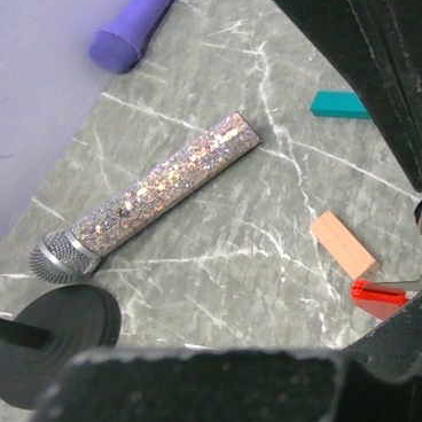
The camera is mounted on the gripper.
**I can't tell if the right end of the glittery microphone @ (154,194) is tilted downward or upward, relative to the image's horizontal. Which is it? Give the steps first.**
Ends: right (248,124); left (40,278)
Result: Up.

